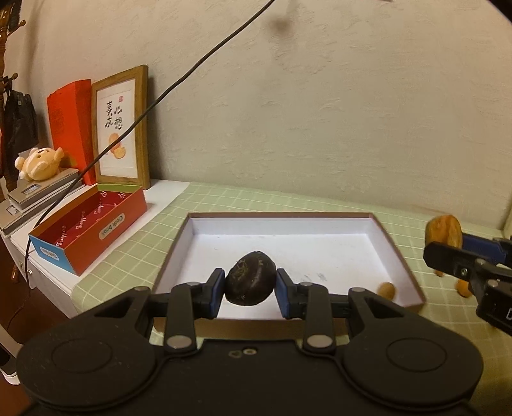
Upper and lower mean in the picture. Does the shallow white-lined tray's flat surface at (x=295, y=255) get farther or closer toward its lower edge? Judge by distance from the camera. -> Closer
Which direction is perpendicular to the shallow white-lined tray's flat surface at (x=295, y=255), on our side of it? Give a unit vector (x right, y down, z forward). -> (-0.02, -0.87, -0.50)
